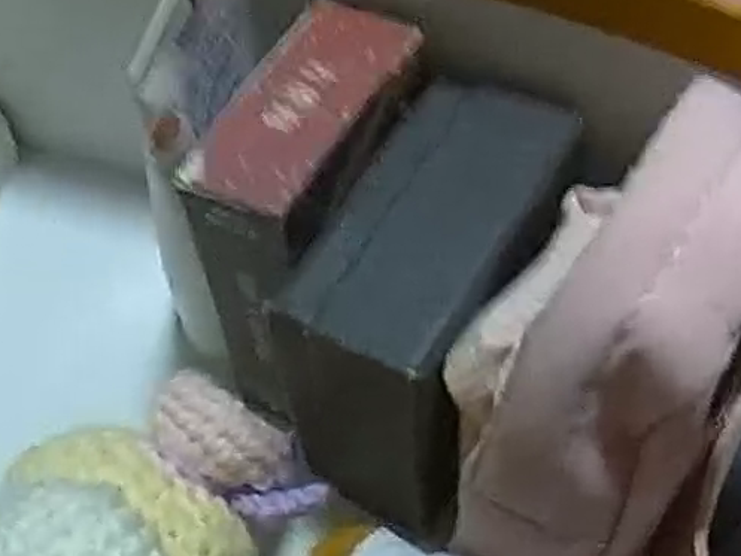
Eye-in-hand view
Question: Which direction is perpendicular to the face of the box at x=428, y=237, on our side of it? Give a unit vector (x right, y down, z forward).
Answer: x=-0.05, y=-0.56, z=-0.83

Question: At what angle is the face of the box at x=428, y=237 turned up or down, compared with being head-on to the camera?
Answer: up by 36 degrees

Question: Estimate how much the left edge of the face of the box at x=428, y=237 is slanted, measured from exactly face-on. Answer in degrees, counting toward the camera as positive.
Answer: -1

